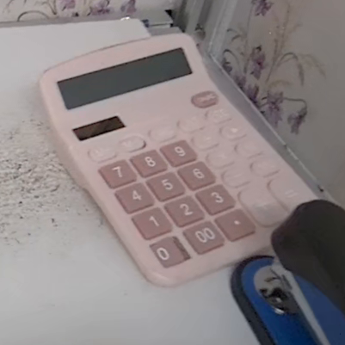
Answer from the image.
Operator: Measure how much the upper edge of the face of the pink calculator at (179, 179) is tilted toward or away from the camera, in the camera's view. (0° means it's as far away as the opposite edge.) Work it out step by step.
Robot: Normal (right, down, forward): (0.32, -0.65, -0.69)
Result: 43° away
